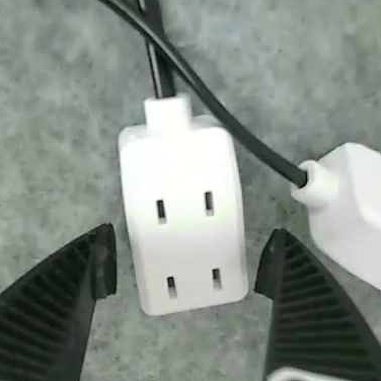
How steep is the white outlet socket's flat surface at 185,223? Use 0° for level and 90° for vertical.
5 degrees
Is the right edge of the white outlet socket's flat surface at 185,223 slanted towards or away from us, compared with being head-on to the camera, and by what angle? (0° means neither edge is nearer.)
Away from us by 7 degrees
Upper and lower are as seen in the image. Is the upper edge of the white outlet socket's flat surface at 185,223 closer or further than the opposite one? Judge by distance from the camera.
Closer
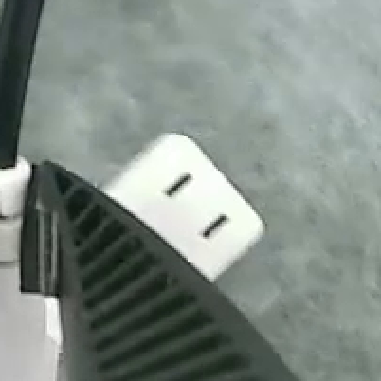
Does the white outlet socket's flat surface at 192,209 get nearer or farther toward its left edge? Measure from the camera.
Nearer
